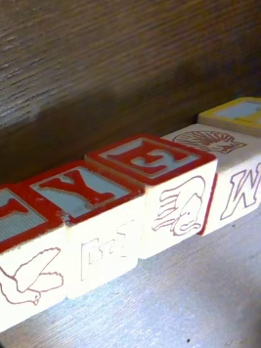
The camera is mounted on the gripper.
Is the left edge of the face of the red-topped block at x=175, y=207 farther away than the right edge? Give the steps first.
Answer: Normal (right, down, forward): x=0.73, y=0.38, z=-0.56
Result: No.
